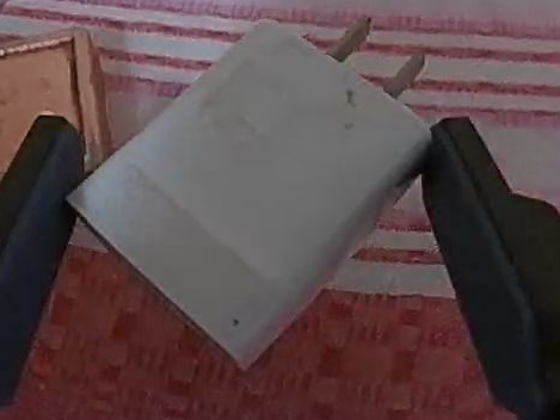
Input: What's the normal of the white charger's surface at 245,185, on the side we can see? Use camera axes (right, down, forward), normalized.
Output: [0.03, -0.33, -0.94]
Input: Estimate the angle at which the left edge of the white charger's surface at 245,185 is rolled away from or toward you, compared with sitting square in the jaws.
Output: Away by 1°.
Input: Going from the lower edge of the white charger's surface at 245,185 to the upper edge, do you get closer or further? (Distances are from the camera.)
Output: Further.
